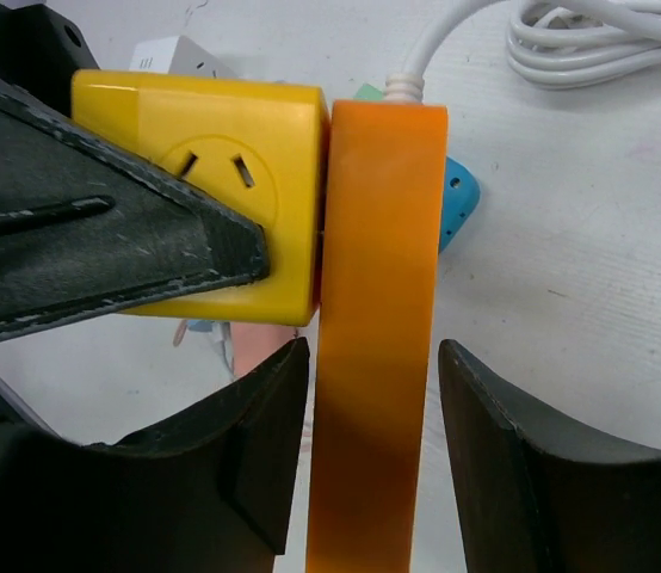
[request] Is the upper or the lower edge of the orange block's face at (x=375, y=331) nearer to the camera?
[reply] upper
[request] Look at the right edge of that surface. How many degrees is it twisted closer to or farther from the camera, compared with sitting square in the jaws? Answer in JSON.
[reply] {"direction": "farther", "degrees": 2}
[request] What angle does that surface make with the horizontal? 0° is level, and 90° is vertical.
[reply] 35 degrees
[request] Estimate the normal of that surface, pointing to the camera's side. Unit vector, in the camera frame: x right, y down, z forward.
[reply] x=-0.07, y=0.14, z=-0.99
